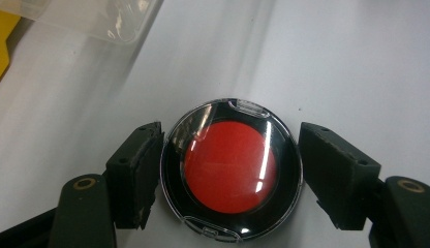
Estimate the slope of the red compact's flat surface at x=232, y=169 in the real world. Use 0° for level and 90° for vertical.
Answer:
1 degree
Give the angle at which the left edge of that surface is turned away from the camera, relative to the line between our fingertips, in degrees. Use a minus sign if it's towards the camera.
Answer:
-1
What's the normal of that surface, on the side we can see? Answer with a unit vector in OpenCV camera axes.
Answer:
[0.03, -0.28, -0.96]
